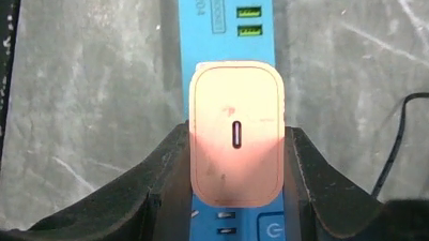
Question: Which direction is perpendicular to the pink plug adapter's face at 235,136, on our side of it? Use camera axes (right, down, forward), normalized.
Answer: (-0.10, 0.15, -0.98)

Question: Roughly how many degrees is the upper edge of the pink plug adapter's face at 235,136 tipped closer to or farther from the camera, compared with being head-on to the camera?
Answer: Closer to the camera by 10 degrees.

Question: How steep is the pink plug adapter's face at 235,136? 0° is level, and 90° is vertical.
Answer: 1 degree.

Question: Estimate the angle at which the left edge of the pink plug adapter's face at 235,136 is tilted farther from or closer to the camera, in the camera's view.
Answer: Farther from the camera by 3 degrees.

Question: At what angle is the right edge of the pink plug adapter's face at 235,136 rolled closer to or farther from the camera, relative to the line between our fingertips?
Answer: Farther from the camera by 1 degree.

